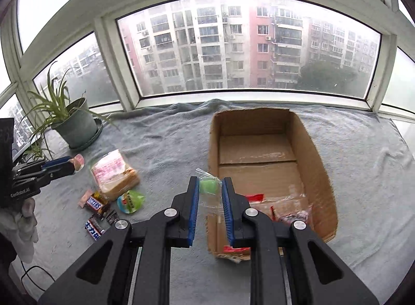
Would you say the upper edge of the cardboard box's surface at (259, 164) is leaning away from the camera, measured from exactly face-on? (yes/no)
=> yes
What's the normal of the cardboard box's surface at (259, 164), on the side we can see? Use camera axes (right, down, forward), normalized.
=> x=-0.12, y=-0.63, z=-0.77
